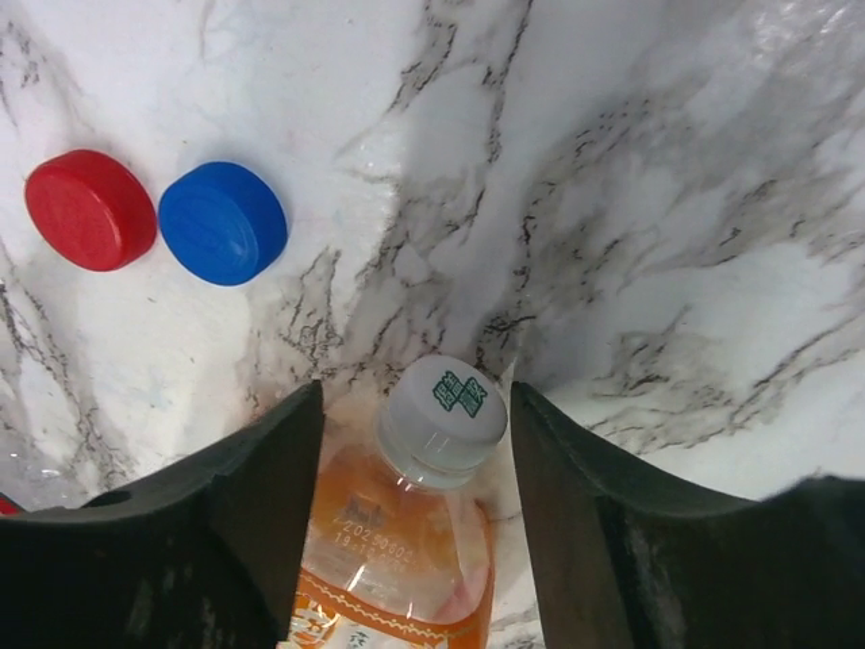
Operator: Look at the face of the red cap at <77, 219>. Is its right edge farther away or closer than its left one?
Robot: closer
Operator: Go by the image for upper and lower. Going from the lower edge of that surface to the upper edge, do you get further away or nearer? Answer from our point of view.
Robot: nearer
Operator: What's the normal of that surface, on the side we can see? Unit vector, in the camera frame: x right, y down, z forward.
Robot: [-0.20, 0.55, -0.81]
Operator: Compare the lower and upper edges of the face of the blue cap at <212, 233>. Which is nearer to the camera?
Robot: the upper edge
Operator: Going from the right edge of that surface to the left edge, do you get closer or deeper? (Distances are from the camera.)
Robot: deeper
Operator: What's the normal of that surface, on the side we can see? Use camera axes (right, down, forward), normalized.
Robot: [-0.21, 0.54, -0.82]
